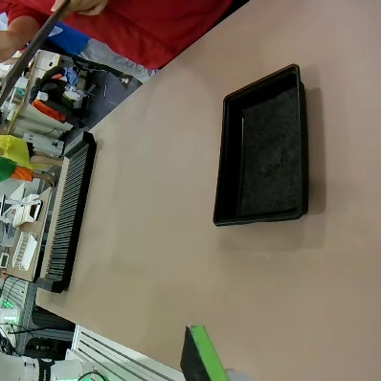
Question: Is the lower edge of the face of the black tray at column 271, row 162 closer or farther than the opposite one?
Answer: closer

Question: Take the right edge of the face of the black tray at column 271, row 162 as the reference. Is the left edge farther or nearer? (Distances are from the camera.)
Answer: farther

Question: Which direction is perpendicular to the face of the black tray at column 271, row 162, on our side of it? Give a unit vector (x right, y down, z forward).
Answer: [-0.78, -0.29, -0.56]

